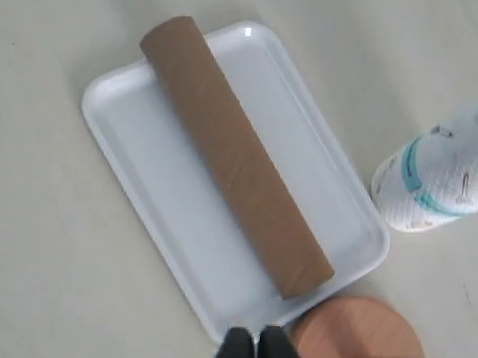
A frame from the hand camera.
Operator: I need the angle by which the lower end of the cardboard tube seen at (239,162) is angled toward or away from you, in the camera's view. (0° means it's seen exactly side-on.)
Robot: 7 degrees toward me
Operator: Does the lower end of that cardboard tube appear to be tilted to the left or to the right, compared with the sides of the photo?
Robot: to the right
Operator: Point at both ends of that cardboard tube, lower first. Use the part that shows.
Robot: (310,290) and (162,24)
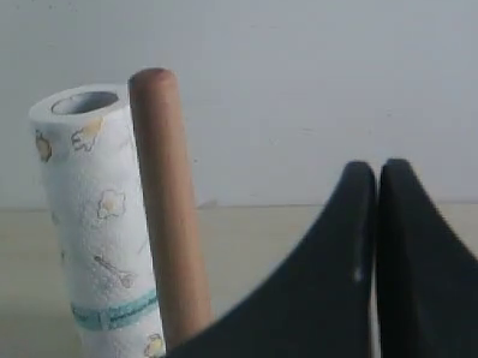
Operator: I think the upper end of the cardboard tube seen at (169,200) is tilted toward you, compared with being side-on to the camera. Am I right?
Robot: yes
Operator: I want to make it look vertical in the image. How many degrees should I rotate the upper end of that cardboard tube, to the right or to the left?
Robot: turn it 9 degrees to the right
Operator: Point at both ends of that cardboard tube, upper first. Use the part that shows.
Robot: (149,68) and (190,342)
